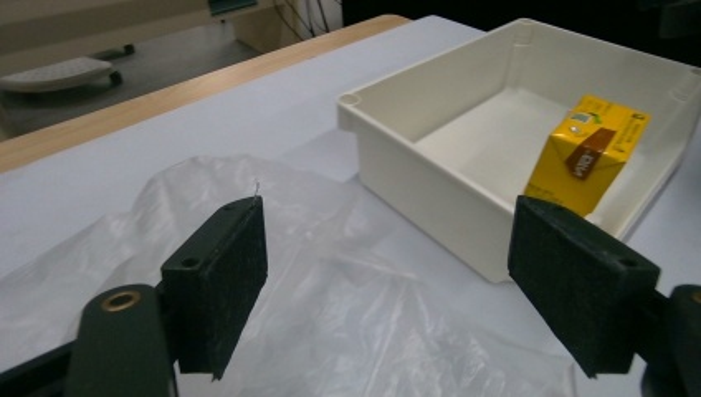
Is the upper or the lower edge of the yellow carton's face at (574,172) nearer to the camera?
upper
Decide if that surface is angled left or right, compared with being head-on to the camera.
left
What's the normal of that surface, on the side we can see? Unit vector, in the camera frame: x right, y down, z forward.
(-0.61, 0.57, -0.56)
